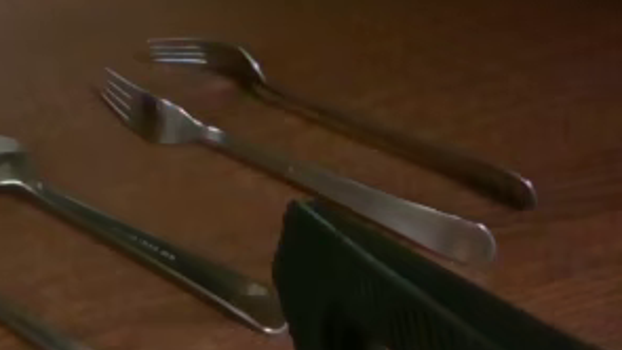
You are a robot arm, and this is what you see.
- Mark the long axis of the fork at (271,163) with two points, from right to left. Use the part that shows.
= (495,252) and (98,95)
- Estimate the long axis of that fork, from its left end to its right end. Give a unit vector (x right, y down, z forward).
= (0.91, 0.34, -0.25)
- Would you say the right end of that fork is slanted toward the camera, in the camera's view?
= Yes.
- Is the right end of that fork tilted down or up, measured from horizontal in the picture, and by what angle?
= 22 deg down.
